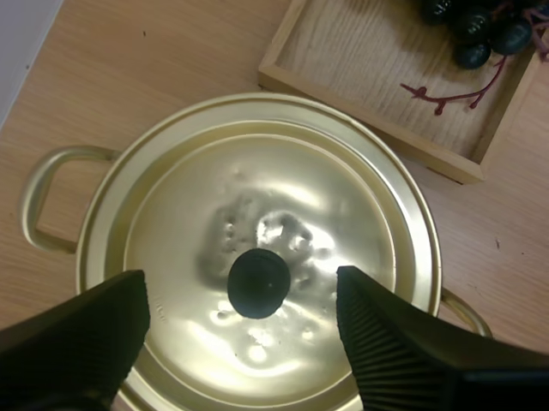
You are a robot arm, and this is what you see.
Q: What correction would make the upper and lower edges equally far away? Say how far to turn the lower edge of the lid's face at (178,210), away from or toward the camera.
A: Turn it toward the camera by 1°
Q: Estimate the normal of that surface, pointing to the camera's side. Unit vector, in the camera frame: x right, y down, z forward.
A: (-0.01, 0.00, -1.00)
